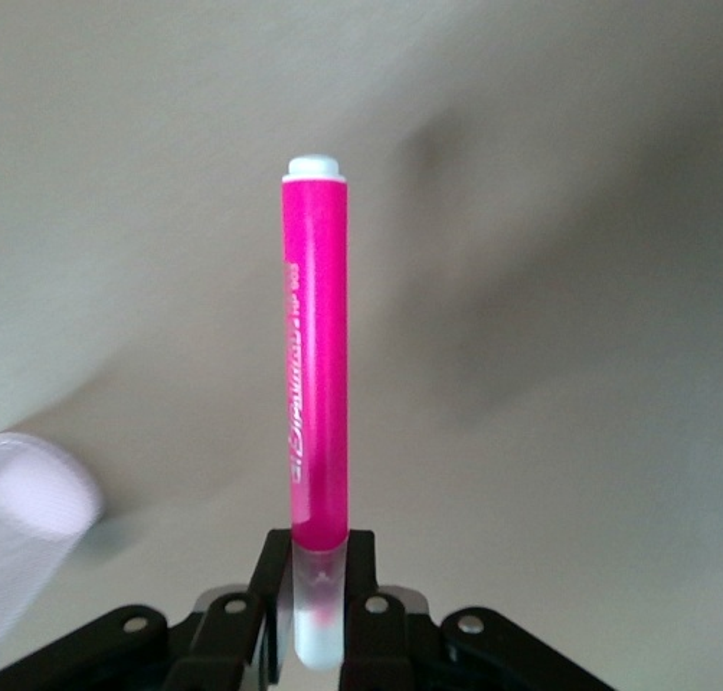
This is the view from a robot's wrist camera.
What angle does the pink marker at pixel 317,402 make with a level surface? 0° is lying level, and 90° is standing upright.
18 degrees
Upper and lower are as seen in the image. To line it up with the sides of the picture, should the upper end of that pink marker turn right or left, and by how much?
turn it 1 degree right
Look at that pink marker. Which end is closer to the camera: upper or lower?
the upper end
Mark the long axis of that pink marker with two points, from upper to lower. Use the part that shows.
313,156 and 322,668
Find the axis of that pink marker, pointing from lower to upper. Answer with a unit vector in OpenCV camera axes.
[0.00, -0.98, -0.22]
